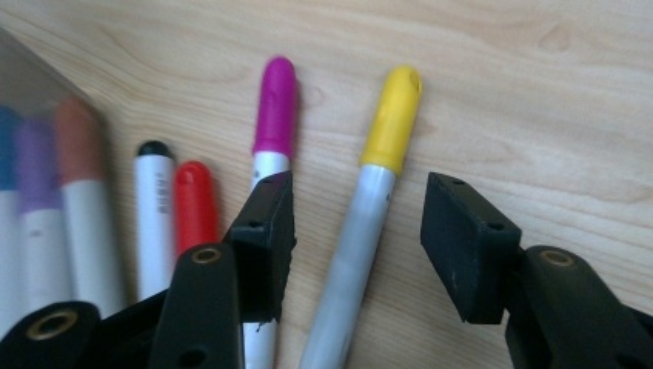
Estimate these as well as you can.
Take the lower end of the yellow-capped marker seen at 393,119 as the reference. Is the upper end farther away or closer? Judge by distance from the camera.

Farther away.

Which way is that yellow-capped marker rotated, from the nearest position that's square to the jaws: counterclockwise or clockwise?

CW.

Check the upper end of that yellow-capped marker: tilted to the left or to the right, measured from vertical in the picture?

Right.

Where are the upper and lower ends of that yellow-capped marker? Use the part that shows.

409,66 and 378,169

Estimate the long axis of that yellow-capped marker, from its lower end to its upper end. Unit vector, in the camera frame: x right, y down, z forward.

[0.31, -0.91, 0.26]

